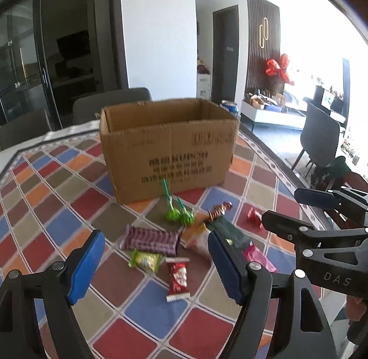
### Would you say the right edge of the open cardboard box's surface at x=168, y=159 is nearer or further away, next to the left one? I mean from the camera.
Further away.

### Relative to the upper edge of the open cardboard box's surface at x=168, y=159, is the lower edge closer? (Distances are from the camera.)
Nope.

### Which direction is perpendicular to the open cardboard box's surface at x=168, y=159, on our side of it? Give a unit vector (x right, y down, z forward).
[0.33, 0.65, -0.68]

